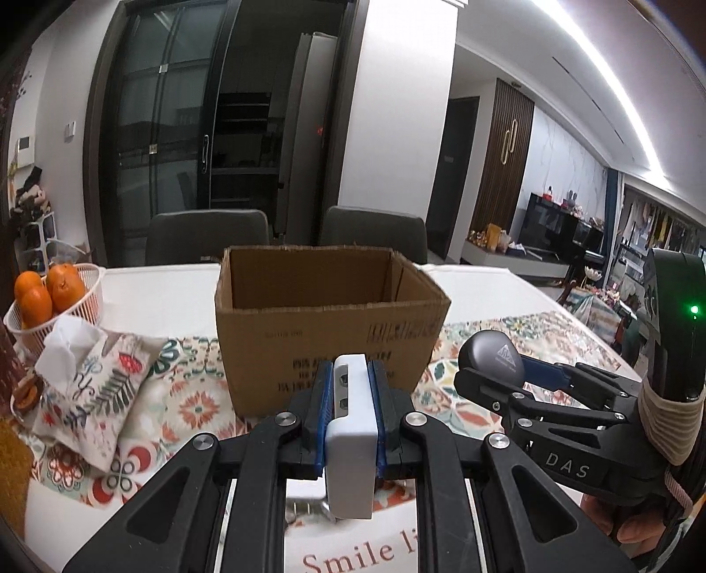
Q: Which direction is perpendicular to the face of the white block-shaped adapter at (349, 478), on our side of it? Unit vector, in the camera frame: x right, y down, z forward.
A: [0.02, 0.25, -0.97]
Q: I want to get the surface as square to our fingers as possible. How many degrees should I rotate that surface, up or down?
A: Turn it up by 2 degrees.
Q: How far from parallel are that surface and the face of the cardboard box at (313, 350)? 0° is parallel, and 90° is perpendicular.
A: 23 degrees.
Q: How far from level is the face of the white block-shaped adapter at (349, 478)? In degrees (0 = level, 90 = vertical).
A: 78 degrees.
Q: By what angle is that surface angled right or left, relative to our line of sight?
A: Right by 1 degree.
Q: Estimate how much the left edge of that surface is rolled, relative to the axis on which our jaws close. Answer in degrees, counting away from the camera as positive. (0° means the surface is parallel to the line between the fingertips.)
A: 0
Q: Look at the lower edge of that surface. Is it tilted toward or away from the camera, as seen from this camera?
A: Away.
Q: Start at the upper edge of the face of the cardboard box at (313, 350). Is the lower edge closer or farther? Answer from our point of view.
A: Farther.
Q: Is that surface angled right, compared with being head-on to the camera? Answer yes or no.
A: Yes.
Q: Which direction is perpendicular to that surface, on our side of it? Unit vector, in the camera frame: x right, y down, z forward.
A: [0.31, 0.48, -0.82]
